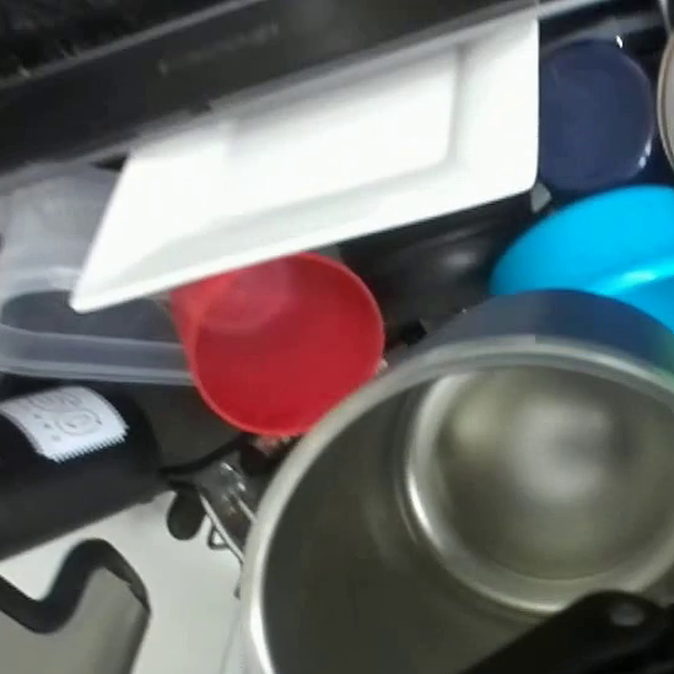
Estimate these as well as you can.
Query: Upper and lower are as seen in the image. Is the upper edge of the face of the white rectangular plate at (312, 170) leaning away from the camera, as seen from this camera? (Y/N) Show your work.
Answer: Normal (right, down, forward): (-0.52, -0.58, -0.63)
Result: Y
